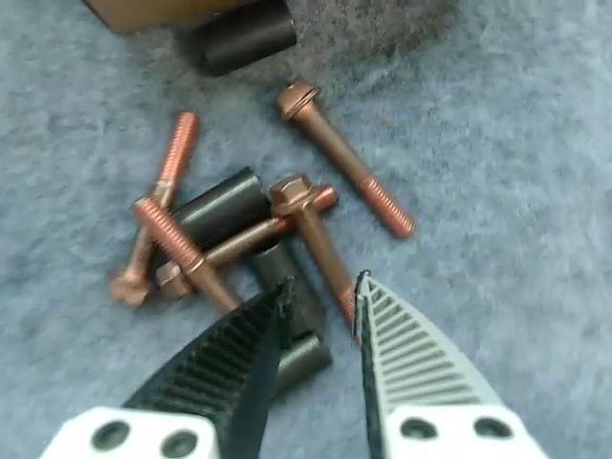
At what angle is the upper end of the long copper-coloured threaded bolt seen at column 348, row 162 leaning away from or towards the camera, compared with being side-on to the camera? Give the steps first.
Ends: upper column 285, row 88; lower column 410, row 234
Axis, lower to upper (right, down, forward): [-0.66, -0.73, -0.15]
Result: towards the camera by 6 degrees
